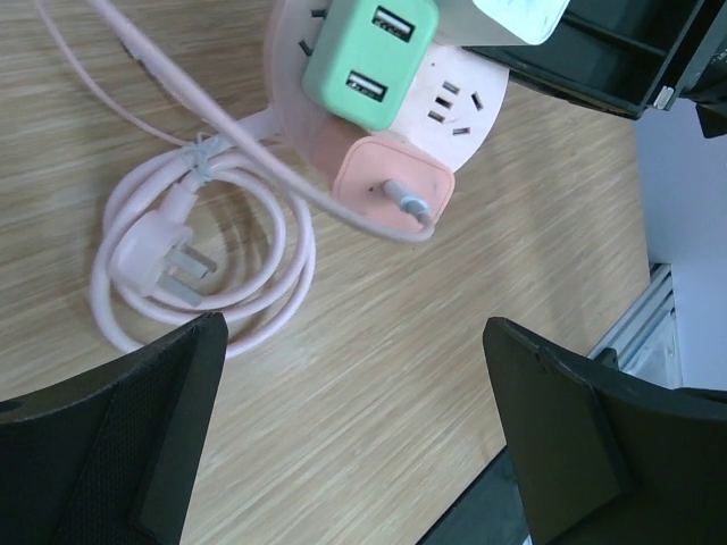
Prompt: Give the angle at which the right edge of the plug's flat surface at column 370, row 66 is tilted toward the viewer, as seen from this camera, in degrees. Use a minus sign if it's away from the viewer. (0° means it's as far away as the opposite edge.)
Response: -15

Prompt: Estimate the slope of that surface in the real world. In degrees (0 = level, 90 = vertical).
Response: 32 degrees

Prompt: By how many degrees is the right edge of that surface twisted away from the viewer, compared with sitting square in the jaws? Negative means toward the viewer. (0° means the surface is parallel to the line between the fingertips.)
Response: 14

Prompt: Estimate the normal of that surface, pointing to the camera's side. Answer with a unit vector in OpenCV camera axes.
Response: (0.25, 0.45, -0.86)

